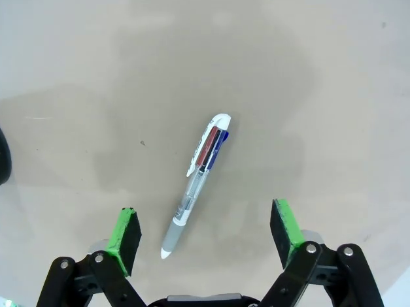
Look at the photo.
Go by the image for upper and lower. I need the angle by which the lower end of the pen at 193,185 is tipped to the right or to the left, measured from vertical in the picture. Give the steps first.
Ends: lower 164,259; upper 222,112
Result: Left by 22°.
